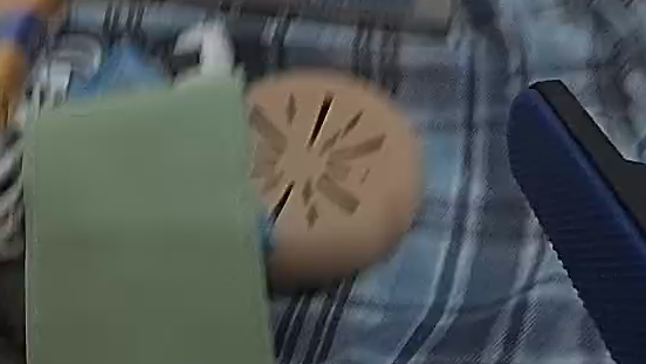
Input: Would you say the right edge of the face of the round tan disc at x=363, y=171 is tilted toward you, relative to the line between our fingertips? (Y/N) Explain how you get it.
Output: Normal (right, down, forward): x=-0.09, y=-0.55, z=-0.83
Line between the fingertips: x=0.99, y=-0.03, z=0.14
Result: Y
